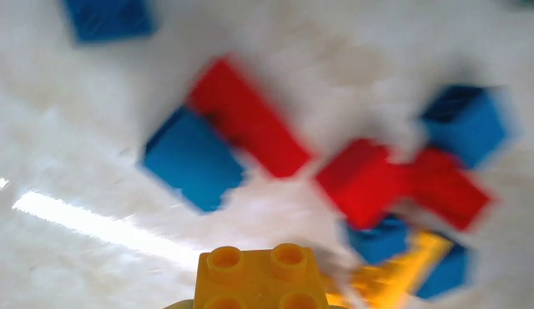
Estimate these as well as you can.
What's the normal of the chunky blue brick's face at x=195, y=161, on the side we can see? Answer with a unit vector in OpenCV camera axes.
(0.30, 0.24, -0.92)
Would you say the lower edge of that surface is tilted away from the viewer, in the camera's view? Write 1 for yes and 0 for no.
1
